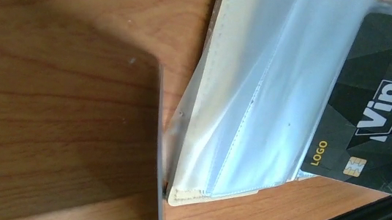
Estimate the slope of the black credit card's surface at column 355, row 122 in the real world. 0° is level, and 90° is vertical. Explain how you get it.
Normal (right, down, forward): (-0.50, 0.06, -0.86)
Up: (0.61, 0.33, -0.72)
Result: 70 deg.

